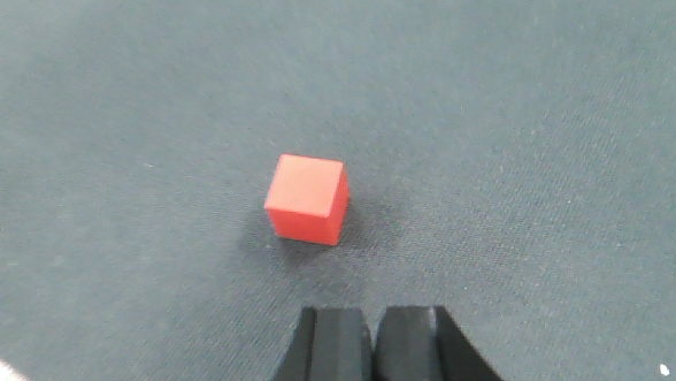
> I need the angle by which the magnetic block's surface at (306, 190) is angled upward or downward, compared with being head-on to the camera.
Upward by 25 degrees.
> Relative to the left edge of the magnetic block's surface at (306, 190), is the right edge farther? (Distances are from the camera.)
No.
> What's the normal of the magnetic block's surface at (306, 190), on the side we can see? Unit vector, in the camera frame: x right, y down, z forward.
[-0.10, -0.42, -0.90]
